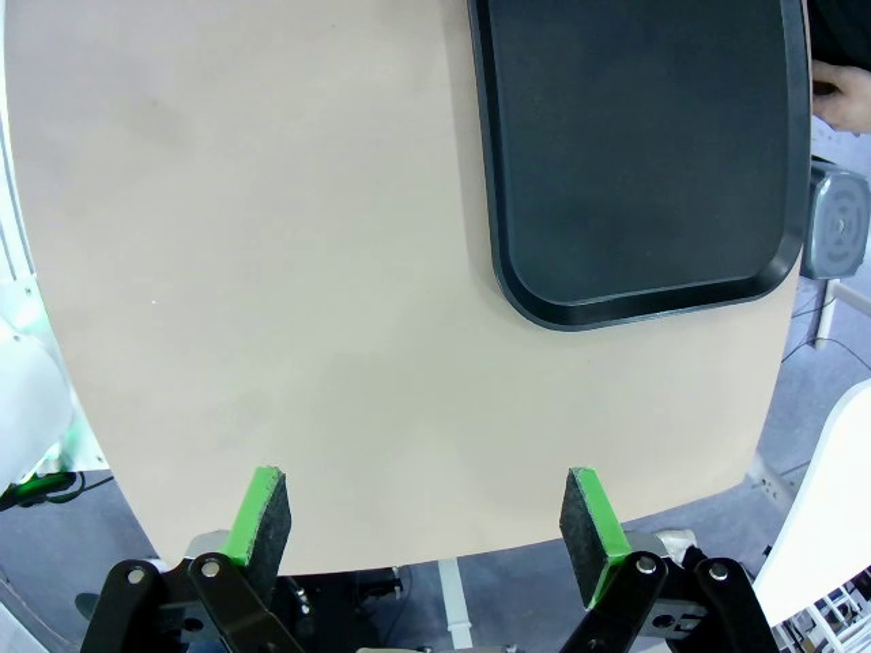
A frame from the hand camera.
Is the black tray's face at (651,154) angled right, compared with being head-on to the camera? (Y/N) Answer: Y
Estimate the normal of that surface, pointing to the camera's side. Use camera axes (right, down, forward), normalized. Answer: (0.12, 0.40, -0.91)
